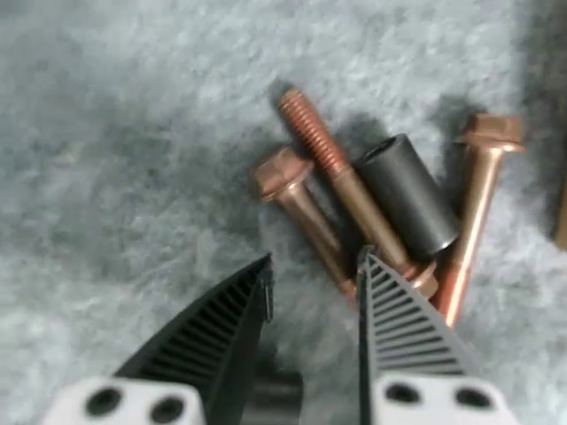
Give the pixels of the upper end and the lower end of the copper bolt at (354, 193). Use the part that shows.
(287, 90) and (424, 300)
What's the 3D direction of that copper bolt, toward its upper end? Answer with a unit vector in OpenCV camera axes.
x=-0.55, y=-0.84, z=-0.02
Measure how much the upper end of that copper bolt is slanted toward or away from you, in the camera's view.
toward by 5°
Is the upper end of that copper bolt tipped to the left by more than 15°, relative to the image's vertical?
yes
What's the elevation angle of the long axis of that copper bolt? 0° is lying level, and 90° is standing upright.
7°
